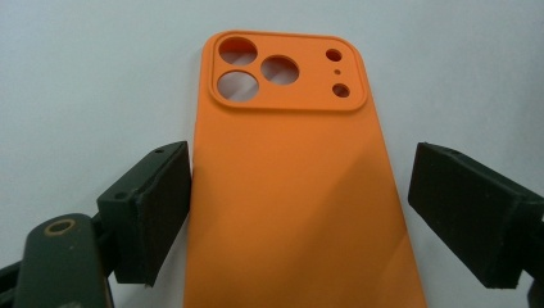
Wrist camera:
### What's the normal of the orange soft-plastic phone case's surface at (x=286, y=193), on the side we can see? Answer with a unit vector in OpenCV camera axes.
[0.11, -0.39, -0.91]

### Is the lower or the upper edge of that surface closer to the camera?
Lower

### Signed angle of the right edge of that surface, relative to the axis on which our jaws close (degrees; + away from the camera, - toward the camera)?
6

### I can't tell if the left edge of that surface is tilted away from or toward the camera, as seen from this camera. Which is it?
Toward

